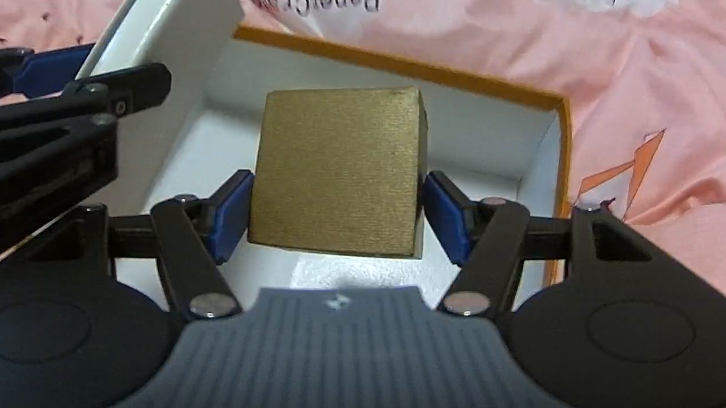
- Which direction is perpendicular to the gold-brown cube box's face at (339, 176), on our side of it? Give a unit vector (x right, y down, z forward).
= [-0.19, -0.17, -0.97]
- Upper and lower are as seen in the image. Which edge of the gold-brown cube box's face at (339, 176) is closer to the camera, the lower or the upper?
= lower
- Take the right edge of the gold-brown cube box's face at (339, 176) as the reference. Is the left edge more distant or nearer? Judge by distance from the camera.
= more distant
